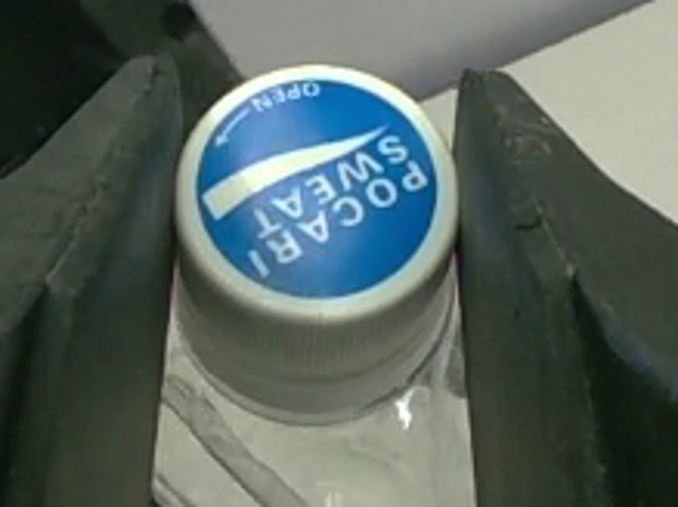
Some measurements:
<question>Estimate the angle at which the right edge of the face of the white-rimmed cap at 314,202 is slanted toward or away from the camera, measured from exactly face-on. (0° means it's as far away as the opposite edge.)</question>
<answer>3 degrees away</answer>
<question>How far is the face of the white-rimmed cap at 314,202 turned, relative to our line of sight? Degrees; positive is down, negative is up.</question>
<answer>-17</answer>
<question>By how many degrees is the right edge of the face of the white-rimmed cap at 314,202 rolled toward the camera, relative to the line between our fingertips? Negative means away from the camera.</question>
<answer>-4</answer>
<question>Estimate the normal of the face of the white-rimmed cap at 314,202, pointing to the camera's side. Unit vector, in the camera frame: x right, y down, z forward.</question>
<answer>x=0.07, y=-0.26, z=-0.96</answer>
